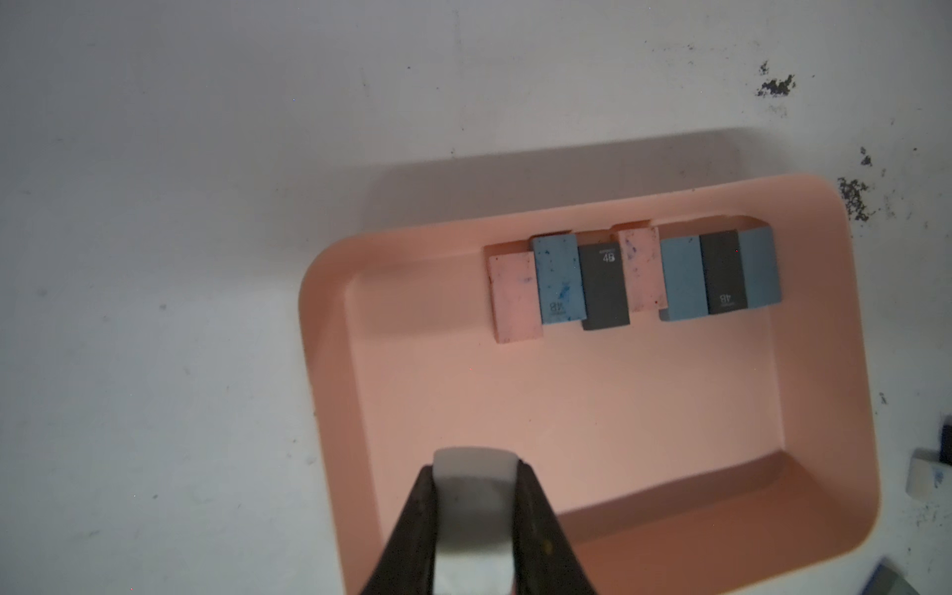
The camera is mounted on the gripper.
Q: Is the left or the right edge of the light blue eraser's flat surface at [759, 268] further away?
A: Right
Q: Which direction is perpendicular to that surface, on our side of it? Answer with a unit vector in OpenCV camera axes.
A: [0.16, 0.02, -0.99]
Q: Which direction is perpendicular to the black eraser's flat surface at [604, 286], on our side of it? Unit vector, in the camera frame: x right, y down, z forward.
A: [0.16, -0.02, -0.99]
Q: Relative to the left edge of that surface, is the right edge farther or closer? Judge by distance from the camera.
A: Farther
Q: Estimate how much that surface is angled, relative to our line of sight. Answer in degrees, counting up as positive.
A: 3
